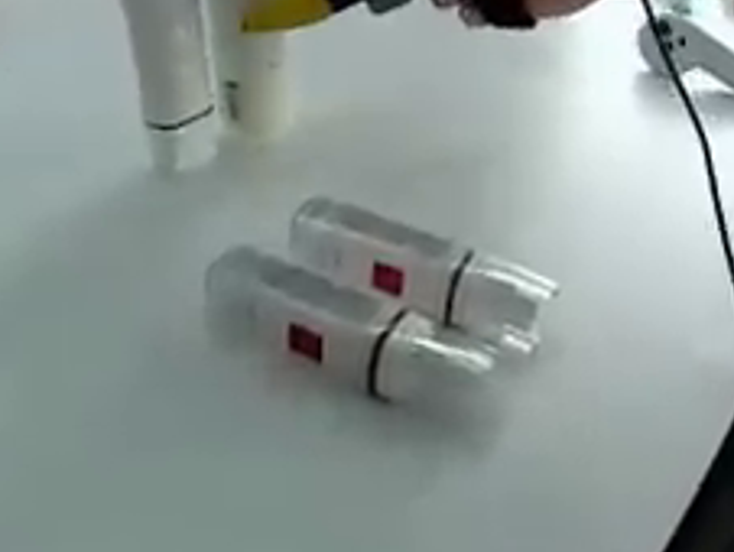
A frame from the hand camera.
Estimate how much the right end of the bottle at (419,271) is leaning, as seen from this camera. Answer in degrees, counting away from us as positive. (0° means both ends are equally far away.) -17
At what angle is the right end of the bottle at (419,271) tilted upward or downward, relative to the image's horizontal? 21° down
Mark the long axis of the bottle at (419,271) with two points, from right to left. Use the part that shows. (544,324) and (291,224)
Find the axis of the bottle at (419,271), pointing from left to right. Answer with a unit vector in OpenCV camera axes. x=0.88, y=0.34, z=-0.35
